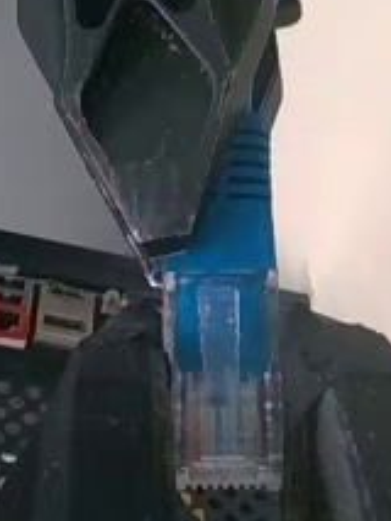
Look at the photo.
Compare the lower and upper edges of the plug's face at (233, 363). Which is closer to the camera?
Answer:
The lower edge.
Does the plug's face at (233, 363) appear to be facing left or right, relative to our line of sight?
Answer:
Left.
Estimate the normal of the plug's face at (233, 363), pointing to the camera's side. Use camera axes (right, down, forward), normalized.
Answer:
[-0.22, -0.41, -0.88]
